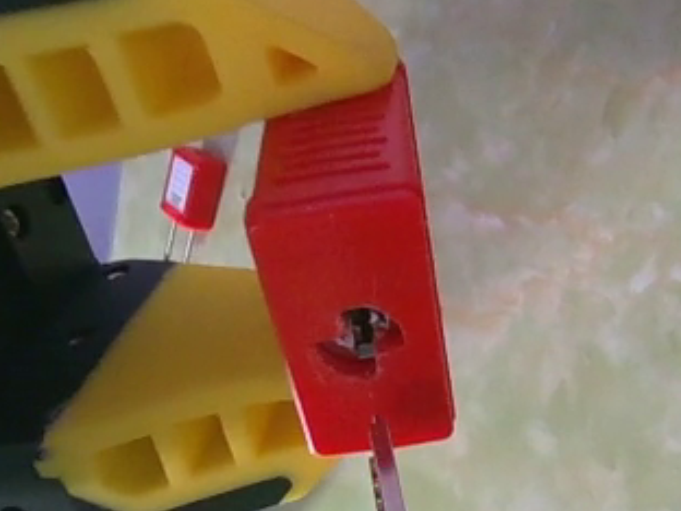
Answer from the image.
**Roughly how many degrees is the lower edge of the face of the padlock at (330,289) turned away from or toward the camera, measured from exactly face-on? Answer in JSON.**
{"direction": "away", "degrees": 34}

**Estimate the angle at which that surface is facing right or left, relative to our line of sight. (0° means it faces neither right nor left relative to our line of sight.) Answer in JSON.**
{"direction": "left", "degrees": 4}

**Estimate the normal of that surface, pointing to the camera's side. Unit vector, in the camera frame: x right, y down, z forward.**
x=-0.04, y=0.53, z=-0.85

